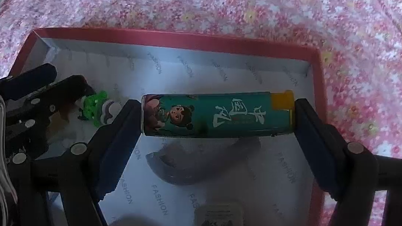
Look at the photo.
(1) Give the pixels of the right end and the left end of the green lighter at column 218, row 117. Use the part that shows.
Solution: column 295, row 113 and column 141, row 115
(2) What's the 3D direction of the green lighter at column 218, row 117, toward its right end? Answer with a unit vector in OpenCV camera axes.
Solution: (0.99, 0.00, -0.14)
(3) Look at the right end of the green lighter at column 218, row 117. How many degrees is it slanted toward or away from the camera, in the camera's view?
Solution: 4° toward
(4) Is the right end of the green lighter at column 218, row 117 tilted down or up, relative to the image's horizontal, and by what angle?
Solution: 1° up
